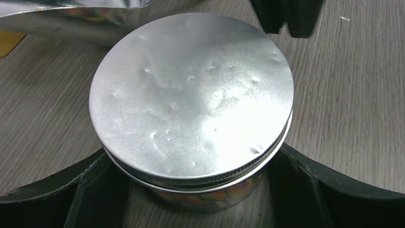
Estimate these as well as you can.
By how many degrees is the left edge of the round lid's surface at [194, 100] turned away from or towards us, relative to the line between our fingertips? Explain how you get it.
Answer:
Normal (right, down, forward): [-0.07, -0.50, -0.86]
Line between the fingertips: [1.00, 0.00, -0.01]
Result: 4 deg away from us.
